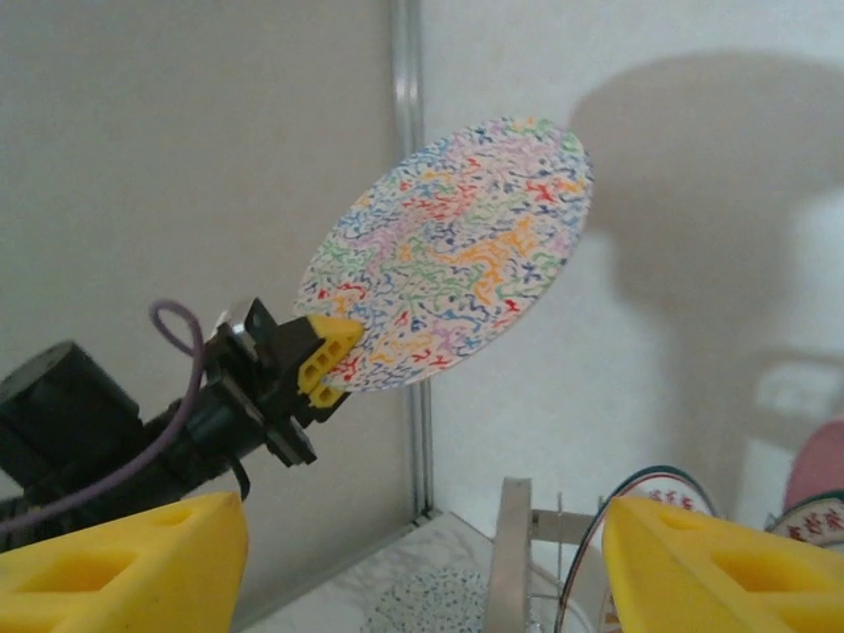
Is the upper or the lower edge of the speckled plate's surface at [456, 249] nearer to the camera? Lower
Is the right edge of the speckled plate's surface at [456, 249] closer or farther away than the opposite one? Closer
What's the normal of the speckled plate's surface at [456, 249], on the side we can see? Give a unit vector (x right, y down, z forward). [-0.55, -0.56, -0.62]
